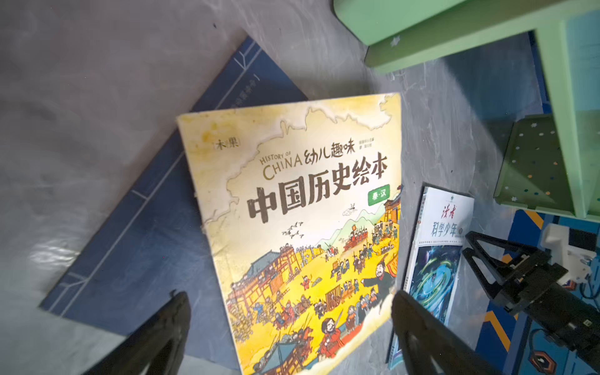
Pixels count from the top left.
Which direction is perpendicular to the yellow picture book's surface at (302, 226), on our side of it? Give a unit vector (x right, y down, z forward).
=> [0.57, 0.19, -0.80]
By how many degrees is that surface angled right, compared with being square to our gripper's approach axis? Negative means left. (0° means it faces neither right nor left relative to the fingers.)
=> 34
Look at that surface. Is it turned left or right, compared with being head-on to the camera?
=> Right.
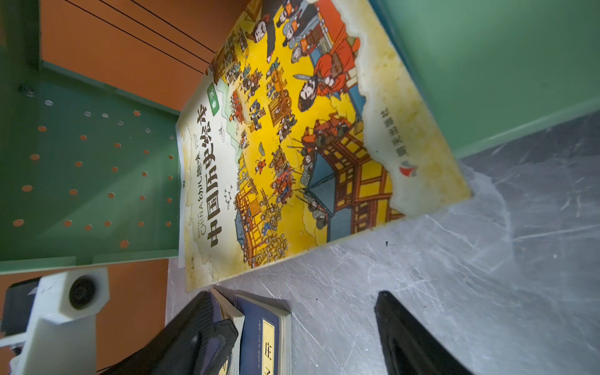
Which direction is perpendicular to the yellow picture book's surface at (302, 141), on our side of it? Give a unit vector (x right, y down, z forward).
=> [-0.67, -0.06, -0.74]
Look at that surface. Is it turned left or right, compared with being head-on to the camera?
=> Left.
